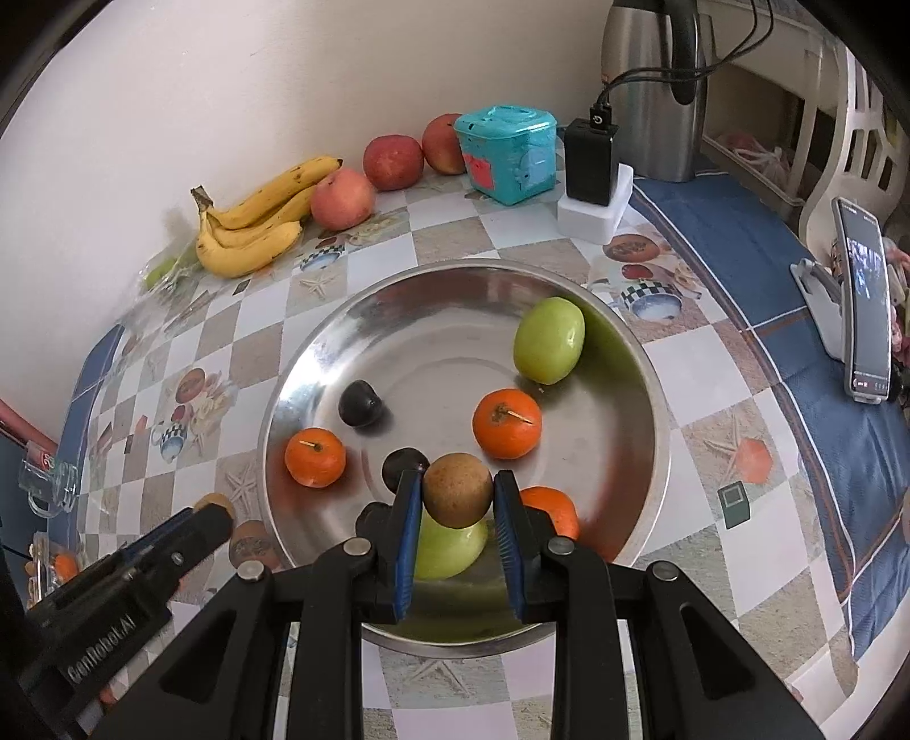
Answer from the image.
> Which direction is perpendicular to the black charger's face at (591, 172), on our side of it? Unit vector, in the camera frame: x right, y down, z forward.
x=-0.45, y=0.82, z=-0.35
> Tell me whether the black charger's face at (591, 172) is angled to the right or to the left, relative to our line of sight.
left
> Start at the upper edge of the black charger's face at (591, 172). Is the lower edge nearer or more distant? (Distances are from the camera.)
more distant
